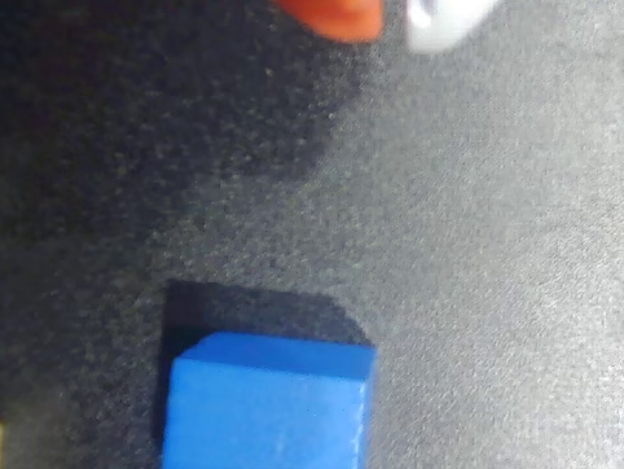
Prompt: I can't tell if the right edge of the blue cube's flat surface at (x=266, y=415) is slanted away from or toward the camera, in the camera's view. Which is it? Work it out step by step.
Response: Normal (right, down, forward): [-0.10, -0.09, -0.99]
Result: Toward the camera

